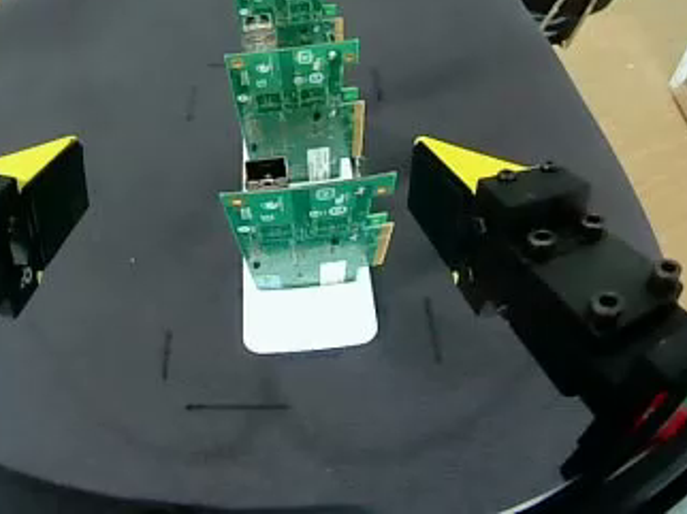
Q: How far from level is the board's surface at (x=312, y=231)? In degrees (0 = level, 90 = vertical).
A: 89°.
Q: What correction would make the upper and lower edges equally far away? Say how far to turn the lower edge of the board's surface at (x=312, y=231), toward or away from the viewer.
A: Turn it 64° toward the viewer.
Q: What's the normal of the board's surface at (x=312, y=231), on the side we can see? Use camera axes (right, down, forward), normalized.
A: (0.15, 0.92, -0.37)
